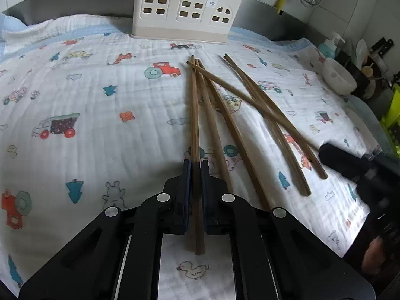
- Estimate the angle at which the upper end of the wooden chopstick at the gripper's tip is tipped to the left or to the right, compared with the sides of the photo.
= to the left by 2°
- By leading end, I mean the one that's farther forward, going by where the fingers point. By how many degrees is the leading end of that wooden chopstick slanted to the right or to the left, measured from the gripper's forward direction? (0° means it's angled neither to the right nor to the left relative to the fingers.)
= to the left by 2°
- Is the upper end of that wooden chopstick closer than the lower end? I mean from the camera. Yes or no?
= no
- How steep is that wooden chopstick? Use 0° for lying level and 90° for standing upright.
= 2°
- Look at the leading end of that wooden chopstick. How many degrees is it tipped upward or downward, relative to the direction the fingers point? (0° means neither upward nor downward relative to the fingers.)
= upward by 37°
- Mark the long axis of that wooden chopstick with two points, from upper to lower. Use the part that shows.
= (192, 68) and (199, 254)
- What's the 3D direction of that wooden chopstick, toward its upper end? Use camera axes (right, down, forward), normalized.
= x=-0.04, y=-0.88, z=0.48
